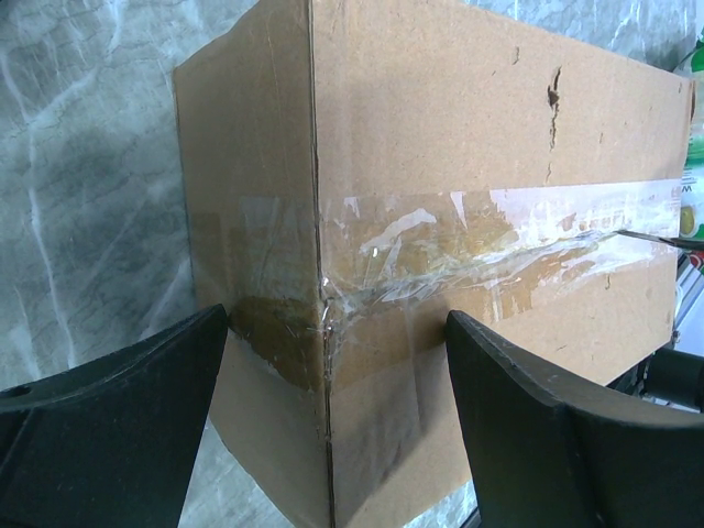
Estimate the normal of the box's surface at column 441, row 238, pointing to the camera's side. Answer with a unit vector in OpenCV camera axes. (0.61, 0.13, -0.78)
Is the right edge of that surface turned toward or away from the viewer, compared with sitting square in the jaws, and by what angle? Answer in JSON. {"direction": "away", "degrees": 38}
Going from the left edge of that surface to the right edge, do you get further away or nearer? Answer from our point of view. further away
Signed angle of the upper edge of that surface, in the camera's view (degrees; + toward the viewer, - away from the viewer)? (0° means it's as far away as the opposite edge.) 7
